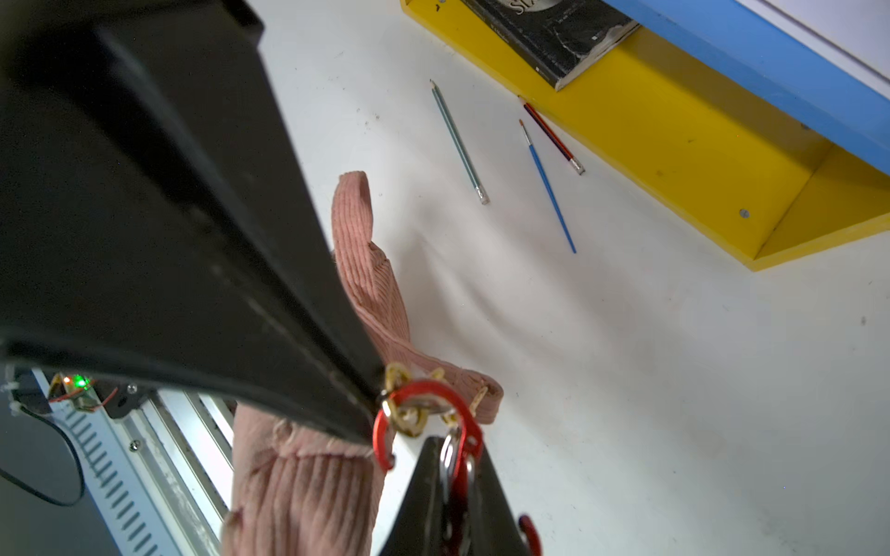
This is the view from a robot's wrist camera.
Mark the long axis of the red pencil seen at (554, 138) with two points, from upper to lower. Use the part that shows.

(524, 102) and (583, 173)

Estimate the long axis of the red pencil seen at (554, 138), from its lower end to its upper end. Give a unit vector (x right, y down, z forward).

x=-0.55, y=-0.80, z=0.24

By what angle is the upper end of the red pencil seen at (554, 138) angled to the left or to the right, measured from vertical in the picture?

Left by 40 deg

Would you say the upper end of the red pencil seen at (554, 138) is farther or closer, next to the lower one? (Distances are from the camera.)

Farther

